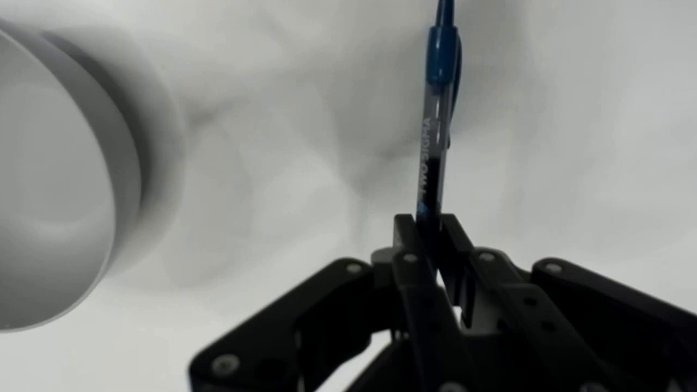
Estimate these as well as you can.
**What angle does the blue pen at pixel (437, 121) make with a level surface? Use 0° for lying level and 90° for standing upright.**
7°

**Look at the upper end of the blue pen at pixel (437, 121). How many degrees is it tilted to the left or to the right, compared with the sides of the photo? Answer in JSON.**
{"direction": "right", "degrees": 6}

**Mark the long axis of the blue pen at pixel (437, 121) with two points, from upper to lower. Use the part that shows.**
(450, 0) and (427, 229)

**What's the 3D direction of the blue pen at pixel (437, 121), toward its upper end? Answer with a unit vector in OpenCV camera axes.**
[0.05, -0.98, -0.21]

